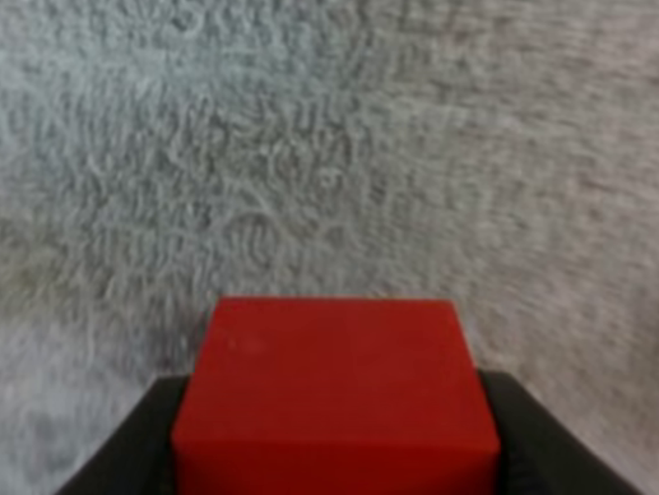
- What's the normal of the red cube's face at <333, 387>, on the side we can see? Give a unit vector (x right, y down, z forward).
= x=0.01, y=-0.88, z=-0.48
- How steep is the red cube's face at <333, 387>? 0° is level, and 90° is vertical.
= 86 degrees.
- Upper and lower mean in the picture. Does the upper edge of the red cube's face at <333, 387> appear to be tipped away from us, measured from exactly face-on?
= Yes.
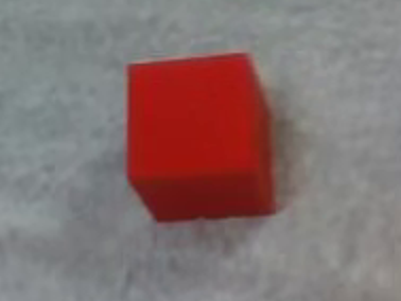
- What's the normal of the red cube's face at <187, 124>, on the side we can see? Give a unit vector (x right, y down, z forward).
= x=-0.21, y=-0.40, z=-0.89
